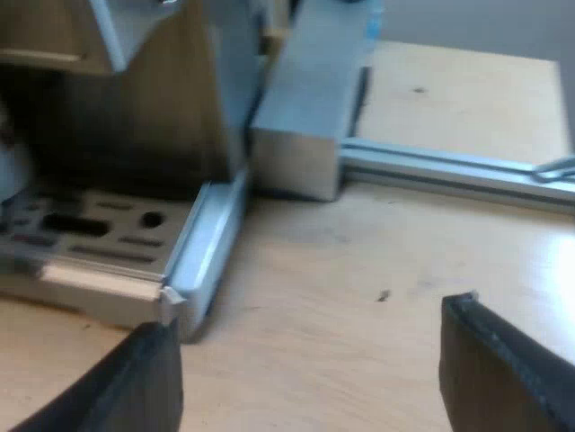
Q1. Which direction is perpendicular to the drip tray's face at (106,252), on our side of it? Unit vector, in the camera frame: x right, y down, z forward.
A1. [0.00, -0.66, -0.75]

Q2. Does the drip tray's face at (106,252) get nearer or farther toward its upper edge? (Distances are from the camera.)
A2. Farther

